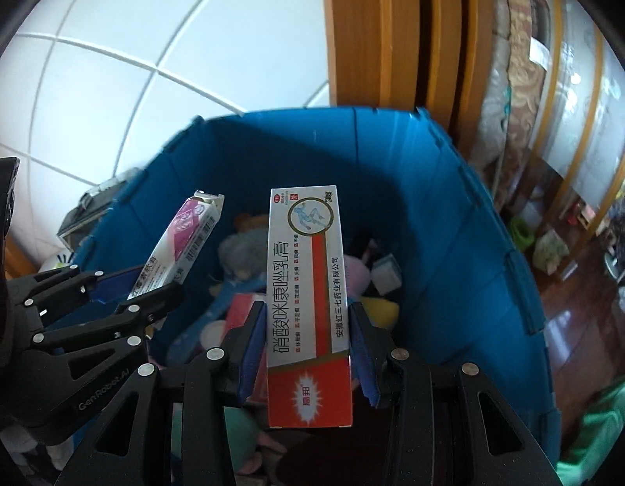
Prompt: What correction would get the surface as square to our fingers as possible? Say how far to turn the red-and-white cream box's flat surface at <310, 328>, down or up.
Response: turn it 40 degrees down

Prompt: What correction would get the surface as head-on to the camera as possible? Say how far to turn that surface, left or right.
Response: turn it 4 degrees right

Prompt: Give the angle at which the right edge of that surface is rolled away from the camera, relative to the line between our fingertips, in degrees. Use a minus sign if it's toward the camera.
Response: -4

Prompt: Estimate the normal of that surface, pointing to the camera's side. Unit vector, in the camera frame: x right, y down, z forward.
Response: x=-0.05, y=-0.43, z=-0.90

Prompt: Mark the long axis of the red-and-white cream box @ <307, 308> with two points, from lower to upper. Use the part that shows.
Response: <316, 429> and <299, 186>

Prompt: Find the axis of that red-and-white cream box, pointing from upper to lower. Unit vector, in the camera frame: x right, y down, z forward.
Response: x=0.08, y=0.90, z=-0.43

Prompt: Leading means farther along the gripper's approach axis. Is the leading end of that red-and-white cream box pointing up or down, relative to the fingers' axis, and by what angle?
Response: 50 degrees up

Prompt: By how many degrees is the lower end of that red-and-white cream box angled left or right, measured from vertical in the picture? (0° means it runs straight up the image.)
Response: 4 degrees right

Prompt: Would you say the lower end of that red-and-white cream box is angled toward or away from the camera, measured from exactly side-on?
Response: toward the camera

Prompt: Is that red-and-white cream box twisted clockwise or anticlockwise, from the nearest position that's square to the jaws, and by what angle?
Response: 5 degrees anticlockwise

